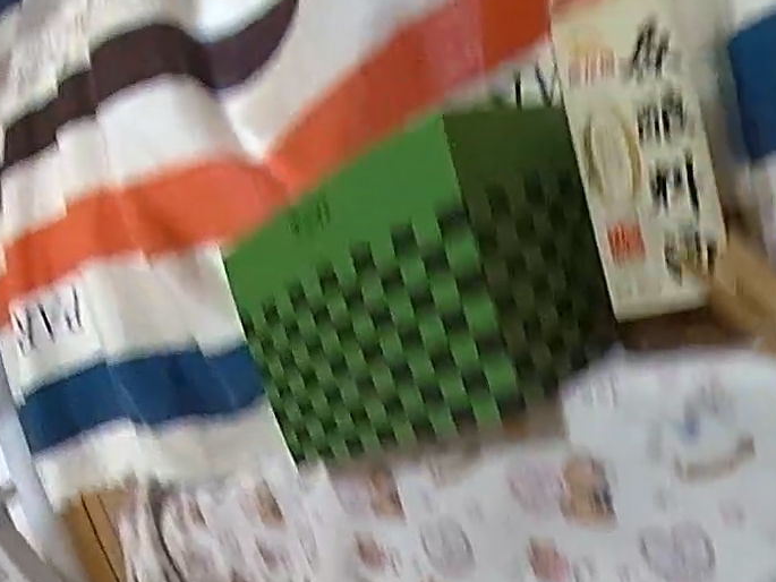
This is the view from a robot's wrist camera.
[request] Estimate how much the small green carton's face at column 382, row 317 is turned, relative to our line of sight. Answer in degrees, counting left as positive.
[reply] 44
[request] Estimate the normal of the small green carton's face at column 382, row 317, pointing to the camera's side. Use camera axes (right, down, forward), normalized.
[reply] x=-0.67, y=0.27, z=-0.70
